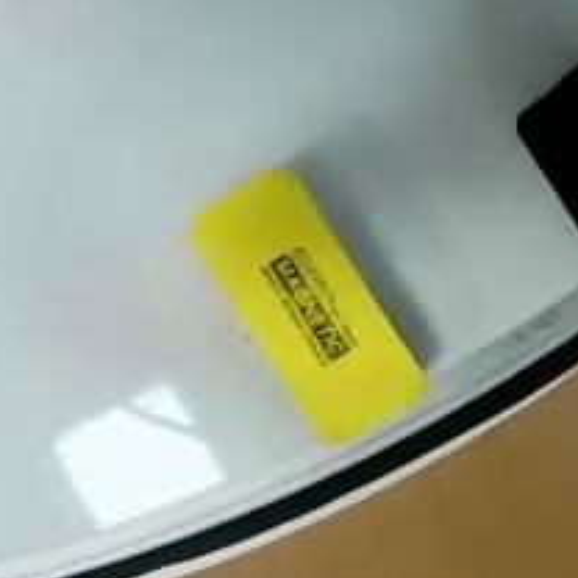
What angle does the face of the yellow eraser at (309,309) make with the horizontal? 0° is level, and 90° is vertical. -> 3 deg
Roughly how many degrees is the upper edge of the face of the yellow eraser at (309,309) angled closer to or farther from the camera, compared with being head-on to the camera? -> Closer by 5 deg
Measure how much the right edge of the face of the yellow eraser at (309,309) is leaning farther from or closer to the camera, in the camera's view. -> Closer by 5 deg
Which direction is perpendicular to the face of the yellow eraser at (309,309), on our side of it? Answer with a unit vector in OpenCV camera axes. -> x=-0.13, y=0.05, z=-0.99
